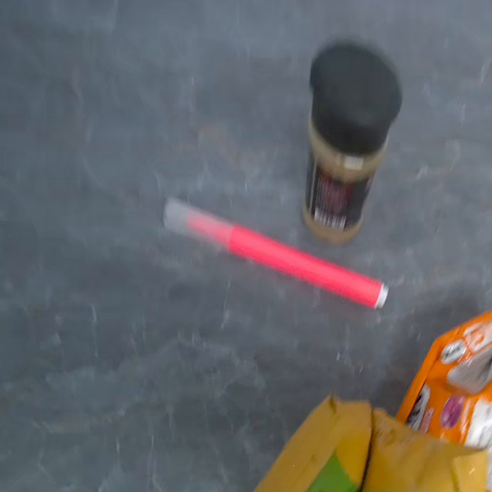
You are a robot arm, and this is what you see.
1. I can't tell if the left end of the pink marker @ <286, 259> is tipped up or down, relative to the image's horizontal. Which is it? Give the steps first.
Ends: left <164, 209>; right <385, 300>
Result: up
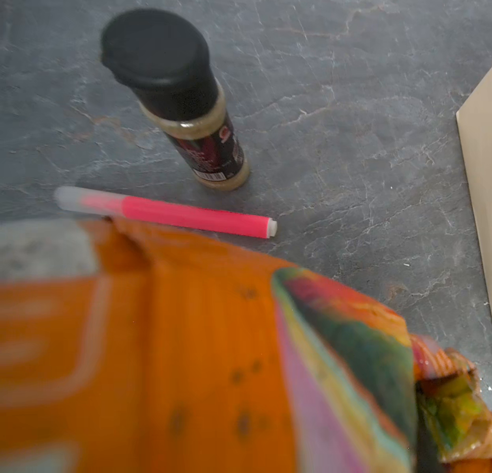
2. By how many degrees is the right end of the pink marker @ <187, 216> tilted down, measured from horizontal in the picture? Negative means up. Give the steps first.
Ends: right <277, 229>; left <53, 197>
Result: 8
